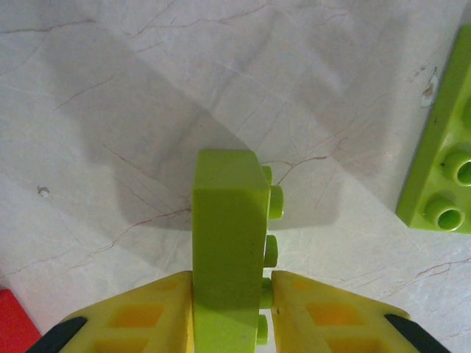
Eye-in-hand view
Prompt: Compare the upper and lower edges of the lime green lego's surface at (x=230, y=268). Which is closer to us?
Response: upper

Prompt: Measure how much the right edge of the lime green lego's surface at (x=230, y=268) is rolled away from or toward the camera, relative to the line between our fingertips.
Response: 2 degrees away

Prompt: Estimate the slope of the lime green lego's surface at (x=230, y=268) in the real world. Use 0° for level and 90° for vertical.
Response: 4 degrees

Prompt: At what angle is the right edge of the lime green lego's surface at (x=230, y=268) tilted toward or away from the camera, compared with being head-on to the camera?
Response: 3 degrees away

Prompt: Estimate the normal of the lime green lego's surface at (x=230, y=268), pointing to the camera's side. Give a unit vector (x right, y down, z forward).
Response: [0.05, 0.35, -0.94]

